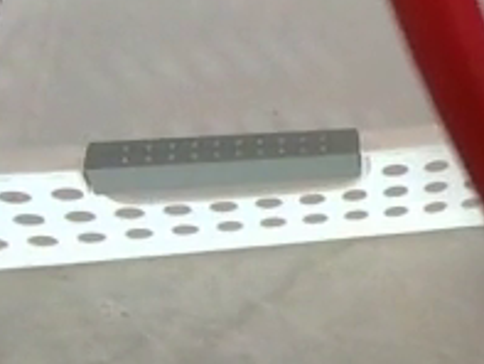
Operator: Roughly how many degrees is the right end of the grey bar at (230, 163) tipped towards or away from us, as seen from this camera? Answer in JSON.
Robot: {"direction": "towards", "degrees": 6}
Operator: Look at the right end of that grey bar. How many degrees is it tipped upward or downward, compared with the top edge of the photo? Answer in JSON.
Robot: {"direction": "up", "degrees": 4}
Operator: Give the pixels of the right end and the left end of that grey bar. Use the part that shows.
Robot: (360, 155) and (84, 173)
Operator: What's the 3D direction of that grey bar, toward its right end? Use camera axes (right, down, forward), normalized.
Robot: [0.99, -0.06, -0.09]
